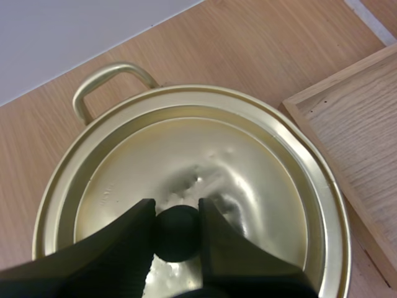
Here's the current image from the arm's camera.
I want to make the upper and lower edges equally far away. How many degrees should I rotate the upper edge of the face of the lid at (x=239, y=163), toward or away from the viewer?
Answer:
Turn it toward the viewer by 6°.
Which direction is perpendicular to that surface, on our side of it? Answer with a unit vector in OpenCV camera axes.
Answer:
(-0.10, -0.17, -0.98)
